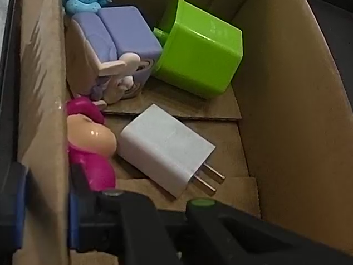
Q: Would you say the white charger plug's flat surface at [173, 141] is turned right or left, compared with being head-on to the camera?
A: right
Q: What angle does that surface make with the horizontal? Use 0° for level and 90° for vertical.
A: 4 degrees
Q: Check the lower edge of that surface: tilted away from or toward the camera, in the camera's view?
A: toward
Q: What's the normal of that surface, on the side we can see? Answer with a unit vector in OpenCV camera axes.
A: (0.39, -0.46, -0.80)
